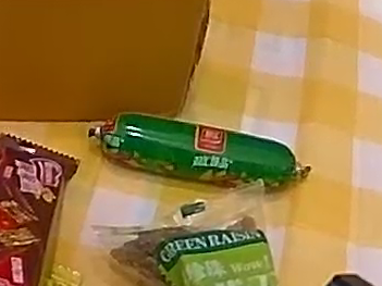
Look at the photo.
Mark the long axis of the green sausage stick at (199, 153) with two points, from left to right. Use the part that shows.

(90, 133) and (308, 171)

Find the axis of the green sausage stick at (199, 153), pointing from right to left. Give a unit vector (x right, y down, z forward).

[-0.98, -0.17, -0.07]

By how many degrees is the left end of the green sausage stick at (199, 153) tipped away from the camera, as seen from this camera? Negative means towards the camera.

-5

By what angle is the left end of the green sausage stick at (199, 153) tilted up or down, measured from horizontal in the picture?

10° up

